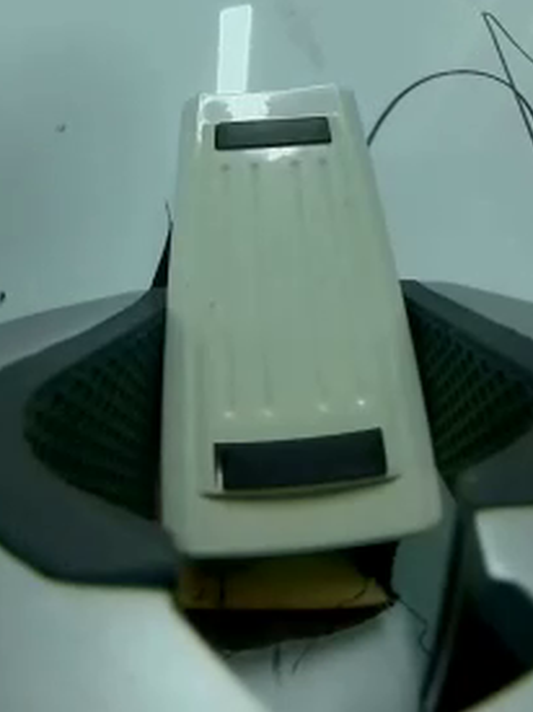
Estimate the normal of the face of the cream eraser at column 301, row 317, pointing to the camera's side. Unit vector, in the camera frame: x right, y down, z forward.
[0.01, 0.00, -1.00]
